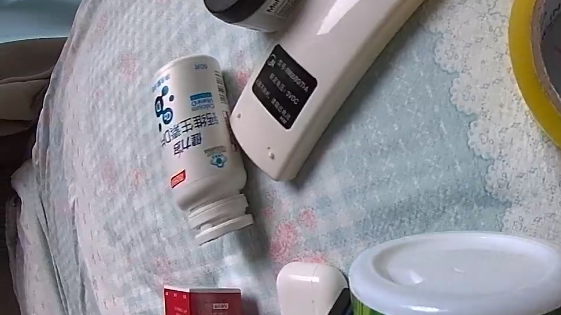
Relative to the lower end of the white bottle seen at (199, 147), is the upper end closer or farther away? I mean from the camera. farther away
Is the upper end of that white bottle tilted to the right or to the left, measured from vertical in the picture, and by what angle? left by 11 degrees
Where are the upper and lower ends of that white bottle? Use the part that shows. (186, 56) and (222, 236)
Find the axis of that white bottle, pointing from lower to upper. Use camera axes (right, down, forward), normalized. [-0.27, -0.96, 0.10]
